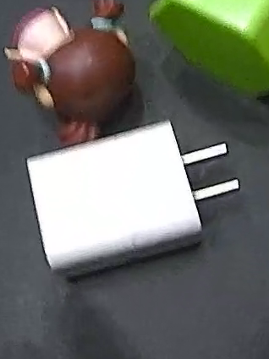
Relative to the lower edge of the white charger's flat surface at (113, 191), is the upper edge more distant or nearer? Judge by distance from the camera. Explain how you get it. Normal (right, down, forward): [-0.13, -0.31, -0.94]
Result: more distant
